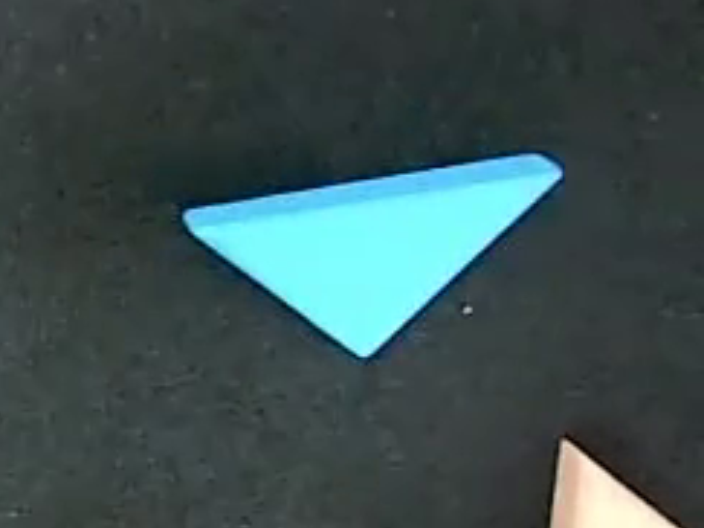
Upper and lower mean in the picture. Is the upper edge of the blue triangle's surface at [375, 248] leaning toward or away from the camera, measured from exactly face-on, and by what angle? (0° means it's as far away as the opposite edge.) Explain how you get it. Normal (right, down, forward): x=0.34, y=0.32, z=-0.89
Result: 19° toward
